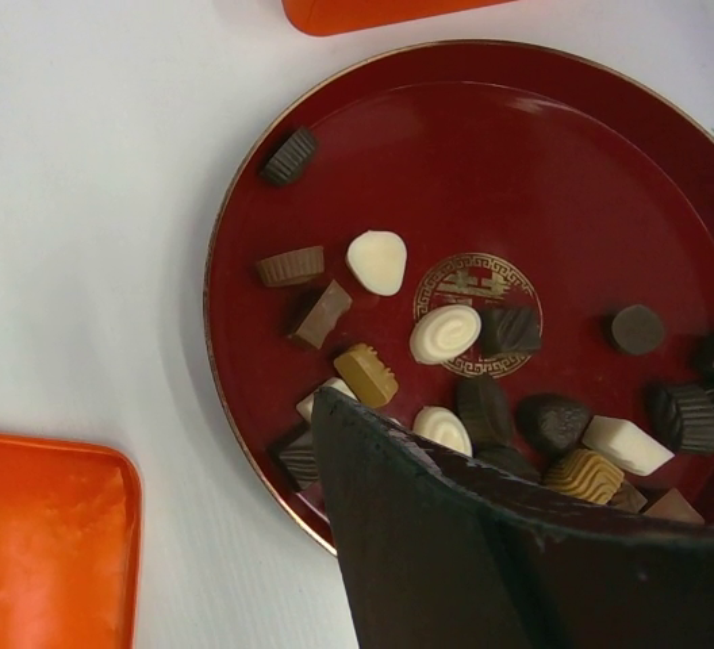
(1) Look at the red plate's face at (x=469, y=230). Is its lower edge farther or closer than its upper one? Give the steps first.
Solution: Normal (right, down, forward): [0.32, -0.20, -0.93]
Result: closer
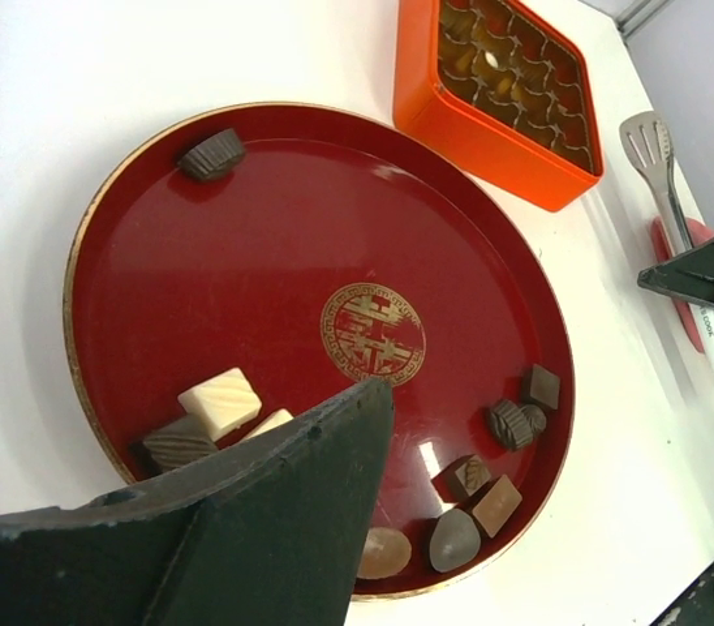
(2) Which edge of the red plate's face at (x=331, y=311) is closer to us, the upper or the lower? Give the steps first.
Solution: Normal (right, down, forward): [0.43, -0.40, -0.81]
Result: lower
